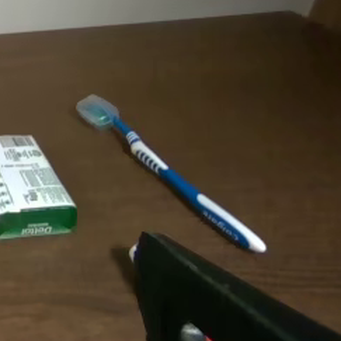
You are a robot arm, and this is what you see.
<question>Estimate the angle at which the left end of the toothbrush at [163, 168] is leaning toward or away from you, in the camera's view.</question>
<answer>37 degrees away.</answer>
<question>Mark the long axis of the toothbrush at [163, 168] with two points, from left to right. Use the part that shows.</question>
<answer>[85, 97] and [259, 255]</answer>
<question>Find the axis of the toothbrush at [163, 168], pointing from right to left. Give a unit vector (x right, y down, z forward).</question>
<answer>x=-0.57, y=-0.59, z=0.57</answer>
